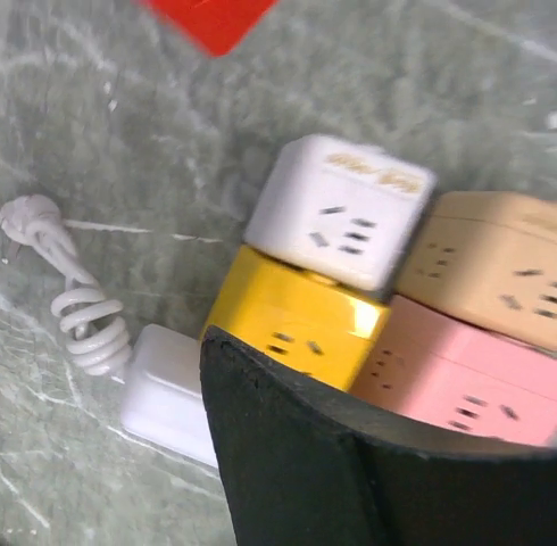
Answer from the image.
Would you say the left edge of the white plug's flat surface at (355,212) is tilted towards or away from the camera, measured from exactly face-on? towards the camera
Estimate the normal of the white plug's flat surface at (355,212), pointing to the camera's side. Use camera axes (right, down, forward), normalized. (0.22, 0.13, -0.97)
